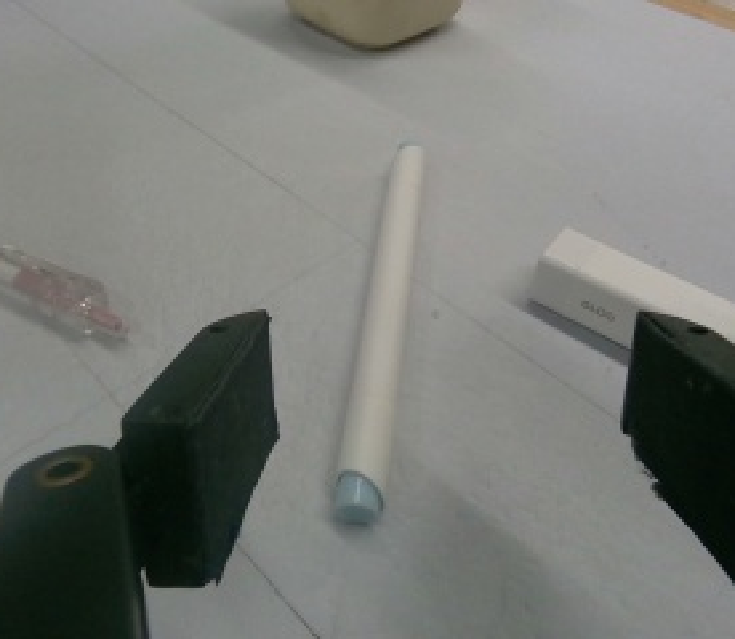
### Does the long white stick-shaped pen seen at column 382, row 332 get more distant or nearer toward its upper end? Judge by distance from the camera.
more distant

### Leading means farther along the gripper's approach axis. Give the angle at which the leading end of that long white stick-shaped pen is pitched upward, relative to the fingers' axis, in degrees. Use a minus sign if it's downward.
31

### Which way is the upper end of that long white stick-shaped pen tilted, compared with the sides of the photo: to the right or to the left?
right

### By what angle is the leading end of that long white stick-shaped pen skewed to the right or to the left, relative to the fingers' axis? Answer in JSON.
{"direction": "right", "degrees": 6}

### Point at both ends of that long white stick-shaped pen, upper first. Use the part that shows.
column 410, row 144 and column 355, row 522

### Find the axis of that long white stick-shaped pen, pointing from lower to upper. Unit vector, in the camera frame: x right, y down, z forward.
x=0.13, y=-0.74, z=0.66

